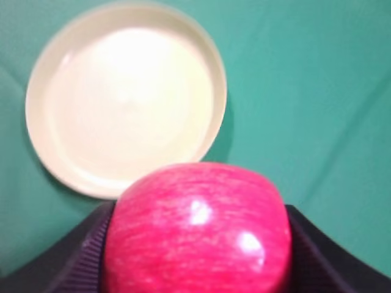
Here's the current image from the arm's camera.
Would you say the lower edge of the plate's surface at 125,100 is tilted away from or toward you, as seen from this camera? toward me
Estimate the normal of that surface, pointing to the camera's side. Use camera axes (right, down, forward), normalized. (-0.01, -0.26, -0.97)
